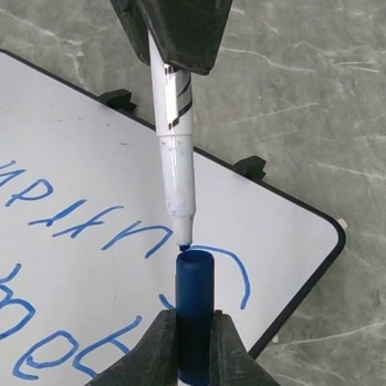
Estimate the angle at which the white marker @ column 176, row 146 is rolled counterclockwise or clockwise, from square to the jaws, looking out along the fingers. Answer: Counterclockwise by 5 deg.
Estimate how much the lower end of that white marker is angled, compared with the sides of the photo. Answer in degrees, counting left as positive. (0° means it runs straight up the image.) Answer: -5
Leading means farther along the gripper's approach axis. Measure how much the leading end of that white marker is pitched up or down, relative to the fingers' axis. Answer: Up by 58 deg.
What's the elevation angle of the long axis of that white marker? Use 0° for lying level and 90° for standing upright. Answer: 35 deg.
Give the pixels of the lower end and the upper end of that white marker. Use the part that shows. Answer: column 186, row 249 and column 165, row 33
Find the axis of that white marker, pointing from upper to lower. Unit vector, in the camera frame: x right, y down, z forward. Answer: (0.08, 0.98, 0.16)
